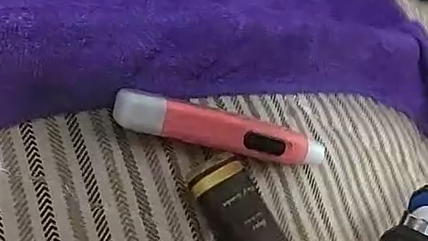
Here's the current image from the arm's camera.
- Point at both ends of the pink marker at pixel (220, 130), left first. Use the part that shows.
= (114, 107) and (325, 156)
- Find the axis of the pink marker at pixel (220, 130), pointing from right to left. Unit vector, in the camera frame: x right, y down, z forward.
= x=-0.85, y=-0.18, z=-0.49
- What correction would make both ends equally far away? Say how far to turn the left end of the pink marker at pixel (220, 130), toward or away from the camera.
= Turn it 32° away from the camera.
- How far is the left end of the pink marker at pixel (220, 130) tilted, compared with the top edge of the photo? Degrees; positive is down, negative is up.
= -13
